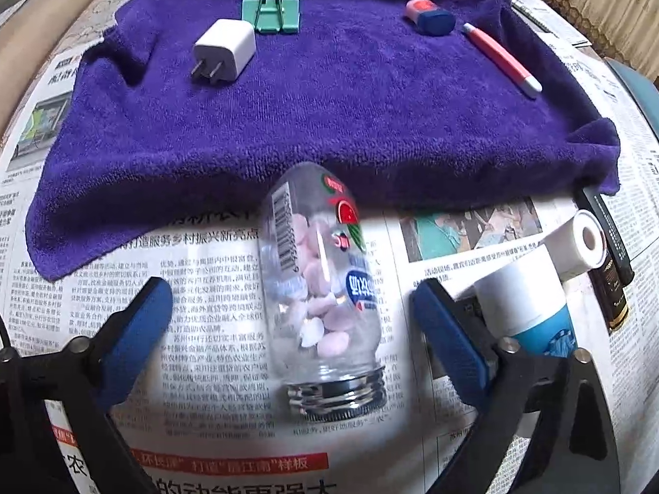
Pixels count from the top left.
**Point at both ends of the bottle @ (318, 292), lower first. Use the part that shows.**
(338, 420) and (296, 163)

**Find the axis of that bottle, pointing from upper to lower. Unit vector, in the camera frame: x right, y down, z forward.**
(0.18, 0.97, -0.17)

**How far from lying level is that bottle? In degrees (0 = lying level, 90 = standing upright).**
7°

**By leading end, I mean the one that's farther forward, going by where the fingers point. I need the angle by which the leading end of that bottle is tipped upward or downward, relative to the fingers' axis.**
54° up

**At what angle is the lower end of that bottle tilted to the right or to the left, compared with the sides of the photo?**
9° right

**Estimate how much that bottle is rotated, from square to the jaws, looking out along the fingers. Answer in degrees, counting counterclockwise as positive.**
10

